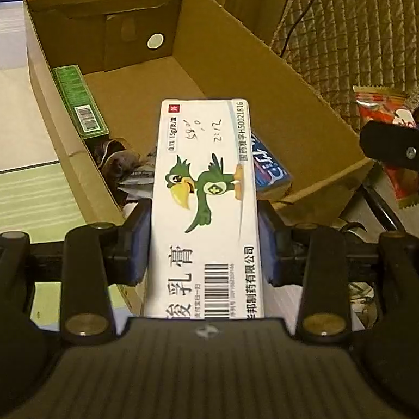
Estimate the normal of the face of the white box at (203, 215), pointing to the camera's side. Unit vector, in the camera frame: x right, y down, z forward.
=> x=0.00, y=-0.44, z=-0.90
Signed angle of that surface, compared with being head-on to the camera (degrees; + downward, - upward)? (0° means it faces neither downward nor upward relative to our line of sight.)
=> -25
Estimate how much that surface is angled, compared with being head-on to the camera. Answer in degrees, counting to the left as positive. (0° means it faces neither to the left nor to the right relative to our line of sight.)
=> 1
